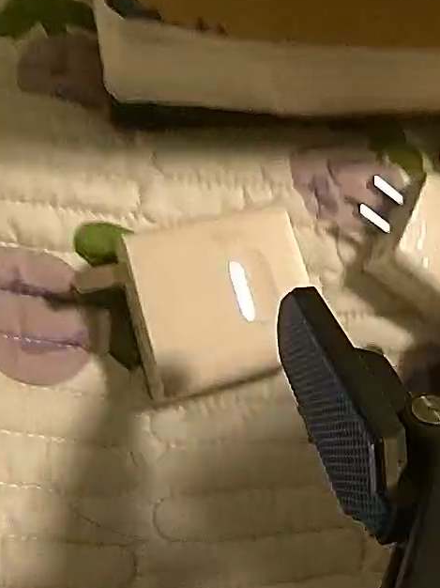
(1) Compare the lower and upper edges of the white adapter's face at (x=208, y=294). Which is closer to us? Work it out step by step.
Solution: Normal (right, down, forward): x=0.26, y=-0.22, z=-0.94
Result: lower
